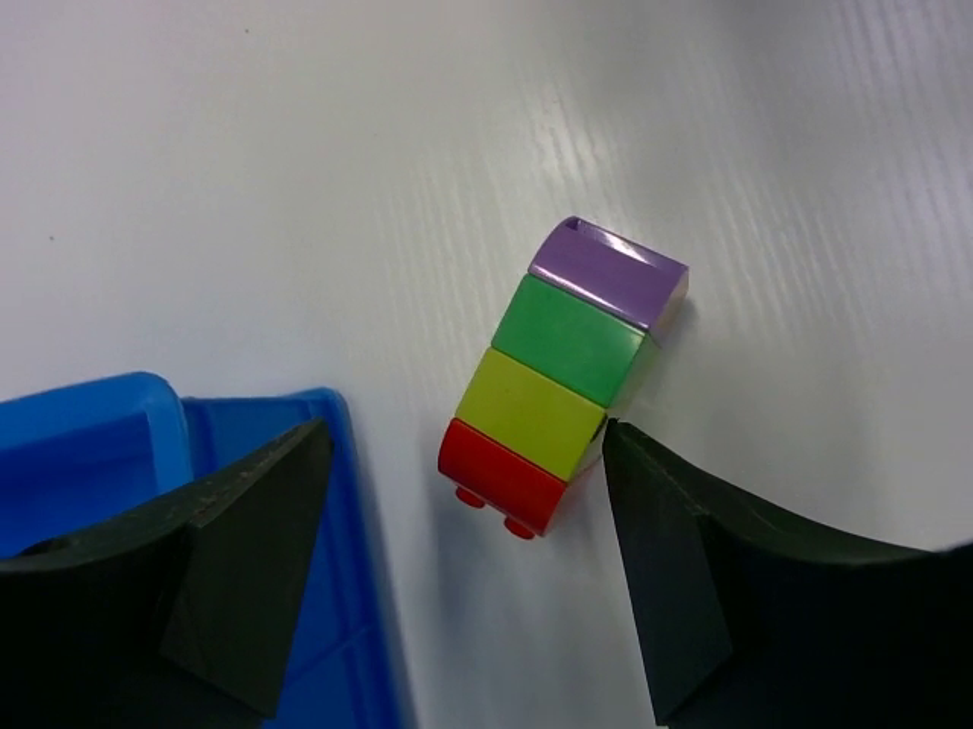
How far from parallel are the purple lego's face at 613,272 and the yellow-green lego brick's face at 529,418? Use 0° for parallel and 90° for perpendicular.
25°

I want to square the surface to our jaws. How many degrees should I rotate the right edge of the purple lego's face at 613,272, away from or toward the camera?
Turn it away from the camera by 5°

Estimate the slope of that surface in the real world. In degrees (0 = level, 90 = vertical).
23°

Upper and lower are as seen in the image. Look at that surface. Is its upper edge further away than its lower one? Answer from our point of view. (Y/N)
Y

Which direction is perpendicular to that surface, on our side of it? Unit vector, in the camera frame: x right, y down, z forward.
x=-0.10, y=-0.37, z=-0.92

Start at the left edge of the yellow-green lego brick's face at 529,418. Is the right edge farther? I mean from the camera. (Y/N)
N

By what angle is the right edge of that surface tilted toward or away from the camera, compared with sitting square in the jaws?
Toward by 17°

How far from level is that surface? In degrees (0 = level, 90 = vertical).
1°

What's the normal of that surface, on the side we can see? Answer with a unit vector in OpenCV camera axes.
x=-0.31, y=0.00, z=-0.95

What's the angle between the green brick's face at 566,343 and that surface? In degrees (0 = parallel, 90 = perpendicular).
3°

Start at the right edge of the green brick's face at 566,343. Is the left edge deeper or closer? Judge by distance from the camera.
Deeper

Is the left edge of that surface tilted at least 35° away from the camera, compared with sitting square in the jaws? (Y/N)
N

